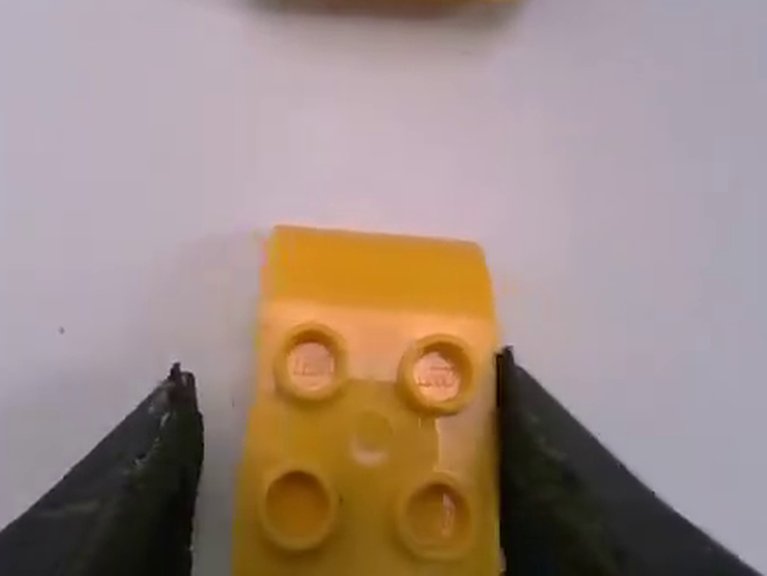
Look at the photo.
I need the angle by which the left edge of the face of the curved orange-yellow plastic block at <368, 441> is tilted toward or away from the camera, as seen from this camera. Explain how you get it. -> Normal (right, down, forward): (0.06, -0.10, -0.99)
Result: 2° toward.
